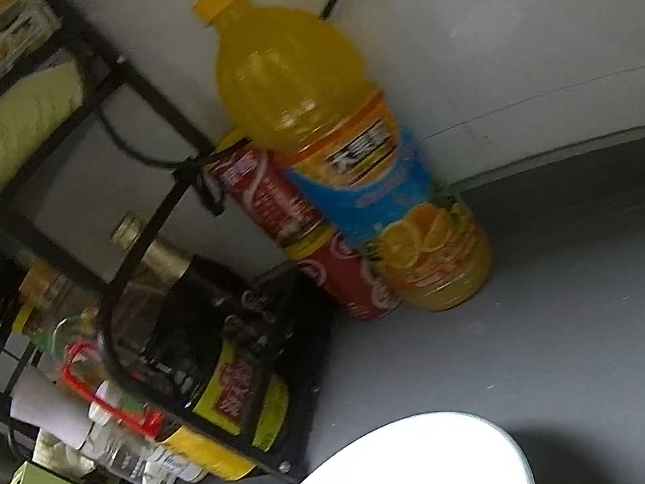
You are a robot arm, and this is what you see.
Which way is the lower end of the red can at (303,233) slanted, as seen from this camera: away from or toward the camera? Away from the camera.
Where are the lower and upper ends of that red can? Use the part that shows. (383,318) and (225,150)
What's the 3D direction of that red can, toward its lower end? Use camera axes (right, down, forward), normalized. (0.66, 0.70, 0.26)
